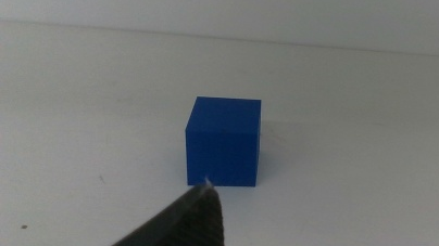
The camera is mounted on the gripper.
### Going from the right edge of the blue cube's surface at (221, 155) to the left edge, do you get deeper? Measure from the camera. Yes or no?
Yes.

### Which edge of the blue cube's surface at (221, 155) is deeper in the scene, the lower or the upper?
The lower edge.

